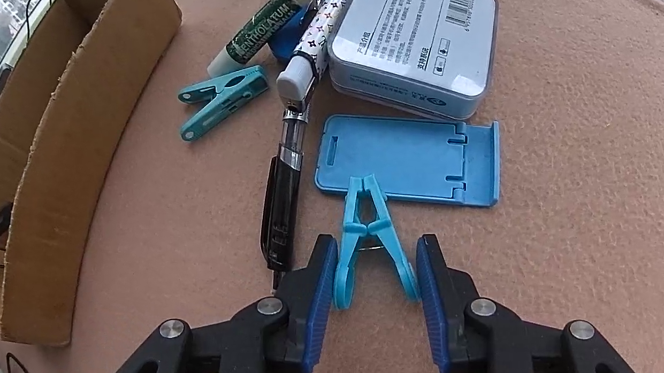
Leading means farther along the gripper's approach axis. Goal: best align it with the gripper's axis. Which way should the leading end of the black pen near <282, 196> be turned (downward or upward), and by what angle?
Turn it 65 degrees down.
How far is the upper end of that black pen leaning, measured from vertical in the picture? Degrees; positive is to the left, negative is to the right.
-7
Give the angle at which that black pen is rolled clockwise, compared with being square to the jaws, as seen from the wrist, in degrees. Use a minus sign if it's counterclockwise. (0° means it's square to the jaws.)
6
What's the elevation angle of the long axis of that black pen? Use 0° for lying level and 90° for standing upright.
11 degrees.
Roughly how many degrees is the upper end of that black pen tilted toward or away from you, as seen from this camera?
1 degree away.
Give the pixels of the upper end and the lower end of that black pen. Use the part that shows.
<296, 102> and <273, 290>
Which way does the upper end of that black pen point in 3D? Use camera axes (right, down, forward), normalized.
(0.12, -0.99, 0.07)
